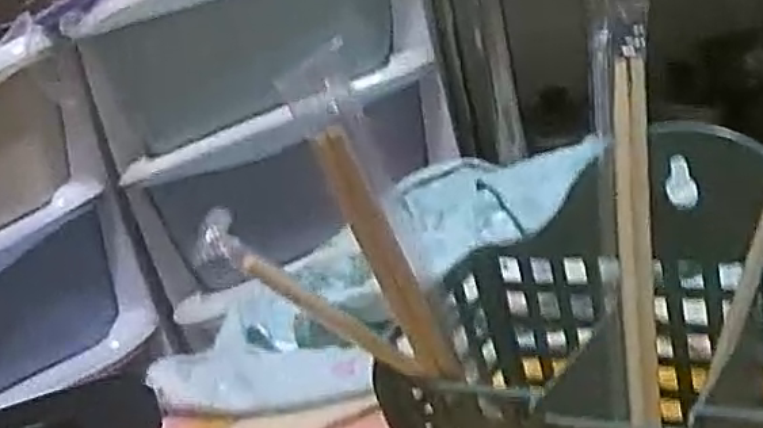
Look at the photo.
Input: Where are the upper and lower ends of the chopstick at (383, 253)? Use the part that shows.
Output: (322, 128) and (449, 377)
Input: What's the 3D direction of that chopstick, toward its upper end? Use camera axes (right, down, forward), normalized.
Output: (-0.44, -0.84, -0.33)
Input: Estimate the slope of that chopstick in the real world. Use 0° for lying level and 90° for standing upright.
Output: 81 deg
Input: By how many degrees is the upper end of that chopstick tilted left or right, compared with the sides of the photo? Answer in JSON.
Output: {"direction": "left", "degrees": 27}
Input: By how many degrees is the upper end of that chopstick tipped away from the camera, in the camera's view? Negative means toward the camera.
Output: -23
